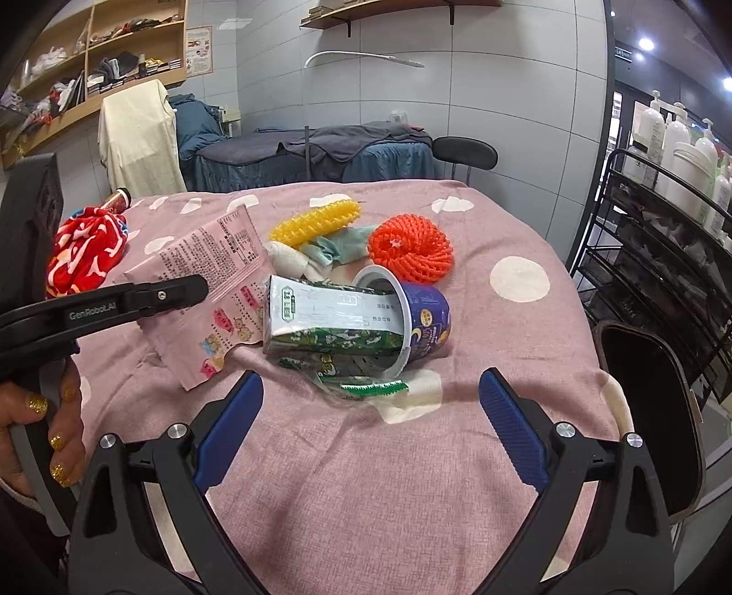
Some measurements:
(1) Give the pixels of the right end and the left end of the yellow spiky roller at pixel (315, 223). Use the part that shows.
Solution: (360, 207) and (270, 241)
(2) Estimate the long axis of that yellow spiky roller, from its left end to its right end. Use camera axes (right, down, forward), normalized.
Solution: x=0.94, y=-0.35, z=0.03
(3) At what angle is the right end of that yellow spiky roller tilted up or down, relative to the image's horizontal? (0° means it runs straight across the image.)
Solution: up by 21 degrees
